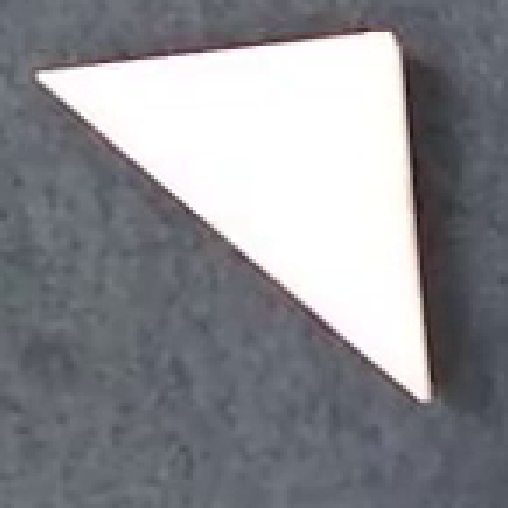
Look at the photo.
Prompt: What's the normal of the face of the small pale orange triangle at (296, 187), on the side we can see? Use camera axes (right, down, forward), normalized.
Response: x=-0.19, y=-0.10, z=-0.98

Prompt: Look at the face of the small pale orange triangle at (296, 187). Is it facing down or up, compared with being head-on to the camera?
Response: up

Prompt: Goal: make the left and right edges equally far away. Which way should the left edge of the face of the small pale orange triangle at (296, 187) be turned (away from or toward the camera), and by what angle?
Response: turn it 9 degrees toward the camera

